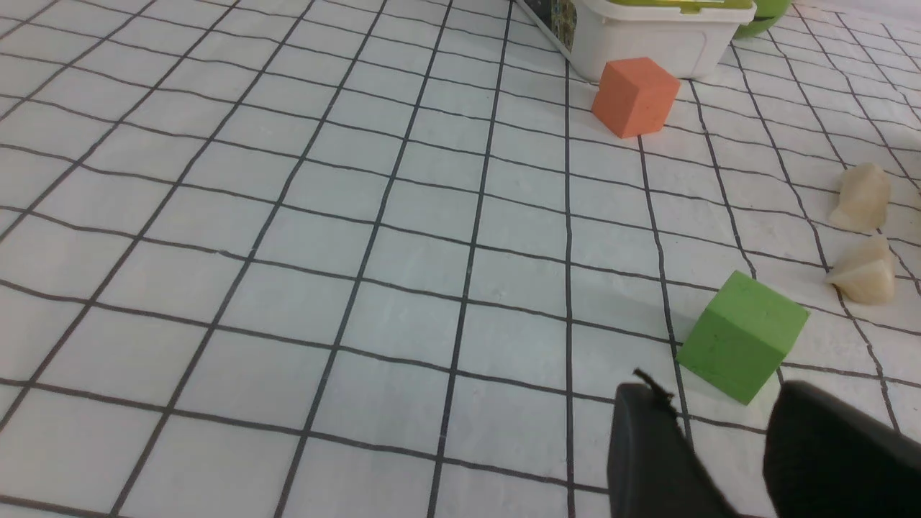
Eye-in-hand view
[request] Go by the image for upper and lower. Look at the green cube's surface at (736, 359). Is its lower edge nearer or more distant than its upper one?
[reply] More distant.
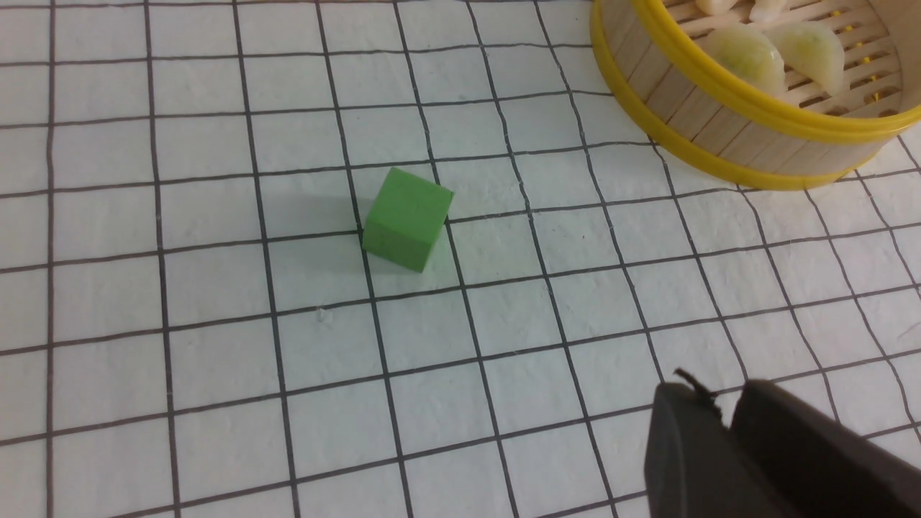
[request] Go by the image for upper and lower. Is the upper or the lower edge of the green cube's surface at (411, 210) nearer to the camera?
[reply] Lower.
